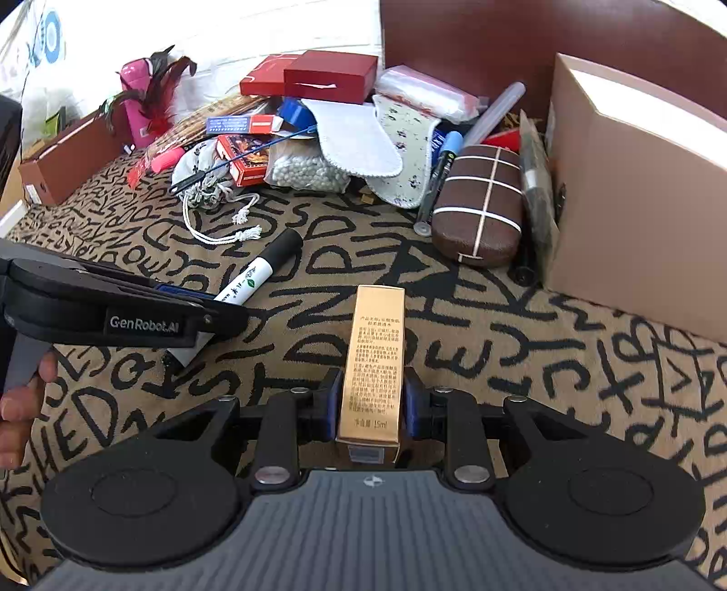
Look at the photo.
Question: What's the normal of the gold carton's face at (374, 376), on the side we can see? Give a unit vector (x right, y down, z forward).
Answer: x=-0.03, y=-0.64, z=-0.77

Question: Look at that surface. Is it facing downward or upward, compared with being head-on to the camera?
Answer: Up.

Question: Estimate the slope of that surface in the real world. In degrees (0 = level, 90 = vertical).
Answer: 5°.

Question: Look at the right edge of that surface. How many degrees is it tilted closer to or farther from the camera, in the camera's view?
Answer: 0°.

